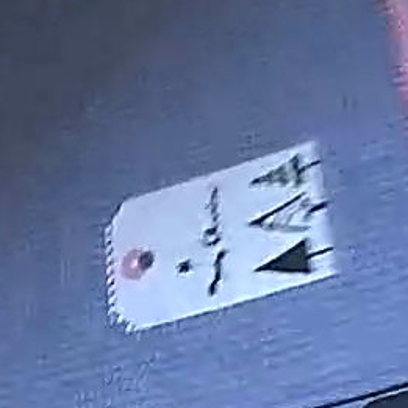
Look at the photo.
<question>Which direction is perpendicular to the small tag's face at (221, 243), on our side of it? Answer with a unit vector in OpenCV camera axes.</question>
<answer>x=-0.45, y=-0.45, z=-0.77</answer>
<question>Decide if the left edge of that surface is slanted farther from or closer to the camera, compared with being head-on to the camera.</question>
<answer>Farther</answer>
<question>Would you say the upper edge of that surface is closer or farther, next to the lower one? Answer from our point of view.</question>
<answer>Farther</answer>
